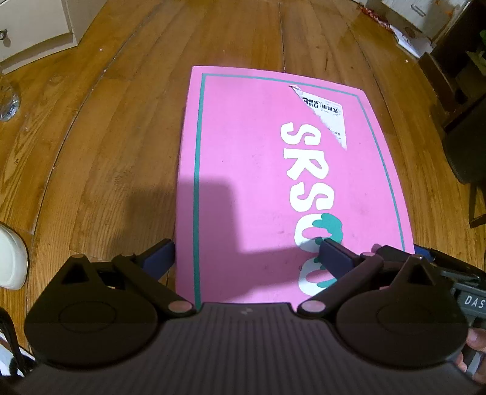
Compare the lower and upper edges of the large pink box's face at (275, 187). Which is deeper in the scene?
Upper
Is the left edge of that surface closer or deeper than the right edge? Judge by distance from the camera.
Closer
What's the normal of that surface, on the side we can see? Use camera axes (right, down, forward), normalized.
x=0.20, y=-0.31, z=-0.93
